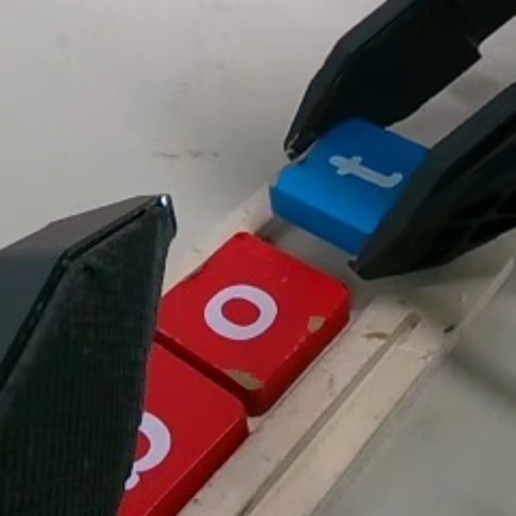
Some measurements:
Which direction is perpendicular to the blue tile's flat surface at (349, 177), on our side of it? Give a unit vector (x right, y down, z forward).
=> (-0.17, -0.66, -0.73)
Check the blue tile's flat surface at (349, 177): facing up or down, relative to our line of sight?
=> Up.
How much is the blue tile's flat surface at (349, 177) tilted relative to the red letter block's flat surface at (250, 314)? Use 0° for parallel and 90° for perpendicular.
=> 6 degrees.
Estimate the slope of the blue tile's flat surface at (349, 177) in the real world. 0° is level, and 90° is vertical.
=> 4 degrees.
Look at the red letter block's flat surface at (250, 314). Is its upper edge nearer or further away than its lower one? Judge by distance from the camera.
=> Further away.
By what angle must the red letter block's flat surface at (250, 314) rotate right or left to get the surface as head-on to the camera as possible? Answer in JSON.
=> {"turn": "right", "degrees": 7}
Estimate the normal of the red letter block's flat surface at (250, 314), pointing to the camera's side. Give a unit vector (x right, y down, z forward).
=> (-0.08, -0.70, -0.71)
